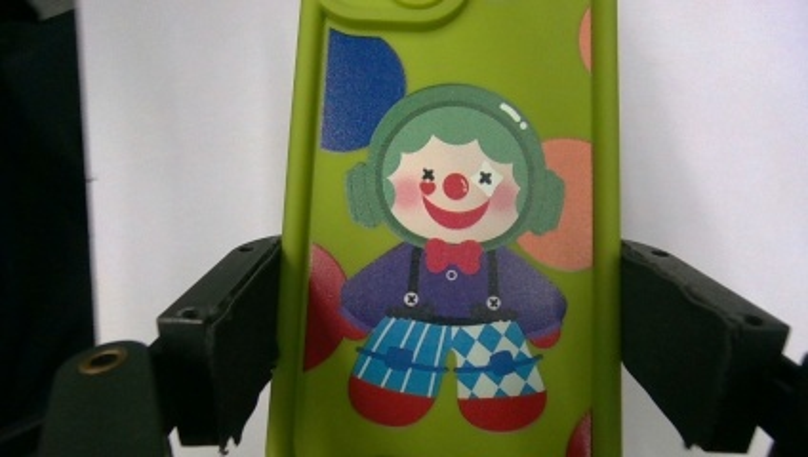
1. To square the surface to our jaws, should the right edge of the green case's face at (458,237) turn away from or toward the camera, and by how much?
turn it 1° away from the camera
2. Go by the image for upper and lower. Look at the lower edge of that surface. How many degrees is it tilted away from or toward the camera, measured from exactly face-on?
6° toward the camera
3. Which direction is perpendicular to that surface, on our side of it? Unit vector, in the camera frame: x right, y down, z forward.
[-0.01, -0.12, -0.99]
